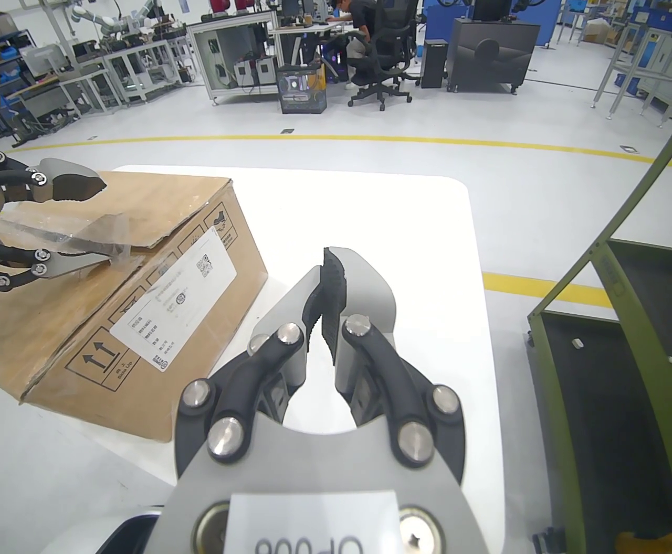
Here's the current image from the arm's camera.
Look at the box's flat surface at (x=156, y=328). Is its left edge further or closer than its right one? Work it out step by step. Normal (right, down, forward): x=0.95, y=0.20, z=-0.25
Result: closer
